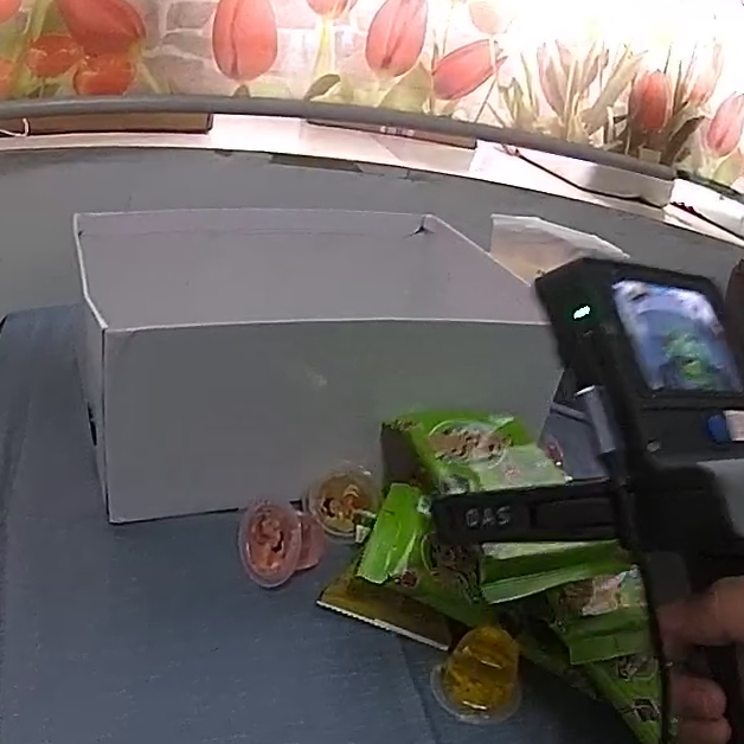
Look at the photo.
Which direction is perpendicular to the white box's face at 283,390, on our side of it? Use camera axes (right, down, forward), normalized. [0.40, 0.49, -0.78]
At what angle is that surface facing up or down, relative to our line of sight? 32 deg down
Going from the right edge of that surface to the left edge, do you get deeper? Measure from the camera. No
